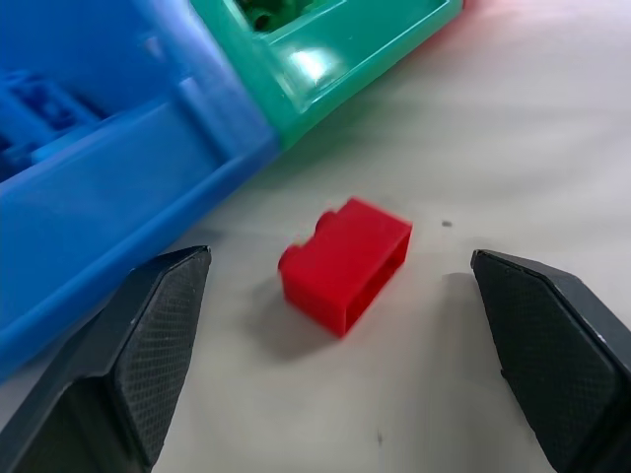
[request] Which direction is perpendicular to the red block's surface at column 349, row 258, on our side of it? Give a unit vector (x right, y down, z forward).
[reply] x=-0.02, y=-0.58, z=-0.82
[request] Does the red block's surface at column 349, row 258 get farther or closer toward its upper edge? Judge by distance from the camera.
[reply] Farther.
